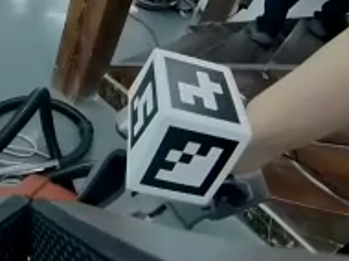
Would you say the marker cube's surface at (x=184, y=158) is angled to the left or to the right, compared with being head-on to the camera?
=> To the right
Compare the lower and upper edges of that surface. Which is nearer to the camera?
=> The upper edge
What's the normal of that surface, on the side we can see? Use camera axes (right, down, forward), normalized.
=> x=0.22, y=0.57, z=-0.79
